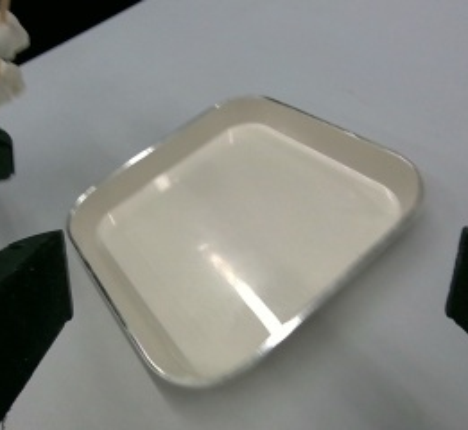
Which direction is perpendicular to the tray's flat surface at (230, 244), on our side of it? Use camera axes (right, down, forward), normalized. [-0.24, -0.65, -0.72]
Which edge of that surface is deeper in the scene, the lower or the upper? the upper edge
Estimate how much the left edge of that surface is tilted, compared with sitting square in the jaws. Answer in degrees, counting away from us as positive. 16
